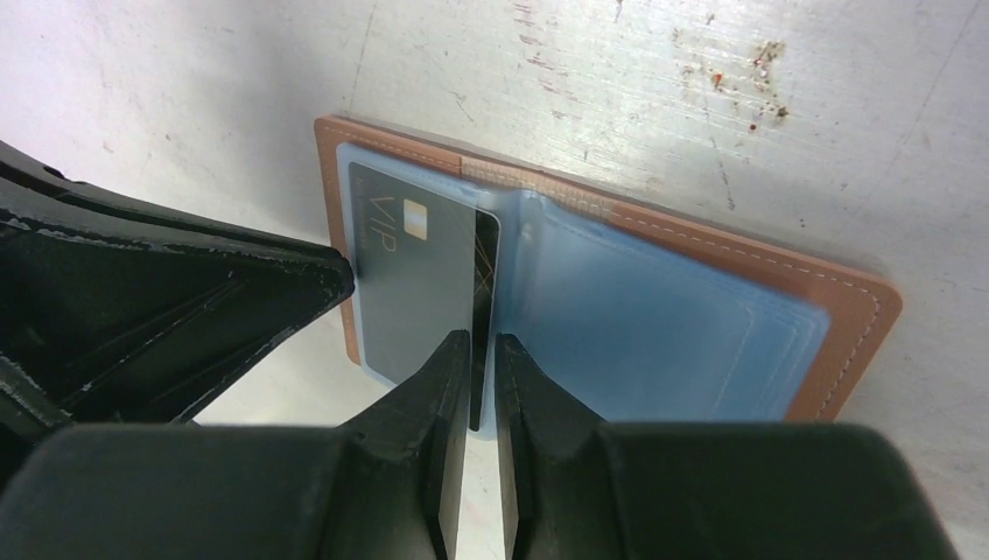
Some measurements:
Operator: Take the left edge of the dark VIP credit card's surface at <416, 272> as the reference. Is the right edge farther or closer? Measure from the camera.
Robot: closer
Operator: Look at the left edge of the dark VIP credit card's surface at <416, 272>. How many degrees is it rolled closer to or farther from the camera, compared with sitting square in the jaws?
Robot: 34° farther
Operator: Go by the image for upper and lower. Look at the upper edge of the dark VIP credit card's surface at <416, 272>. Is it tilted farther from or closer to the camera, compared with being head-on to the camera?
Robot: closer
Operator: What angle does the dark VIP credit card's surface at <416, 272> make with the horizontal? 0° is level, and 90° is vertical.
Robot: 3°
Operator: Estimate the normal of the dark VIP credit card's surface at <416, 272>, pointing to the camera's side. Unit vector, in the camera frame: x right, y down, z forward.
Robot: (-0.55, 0.41, -0.73)
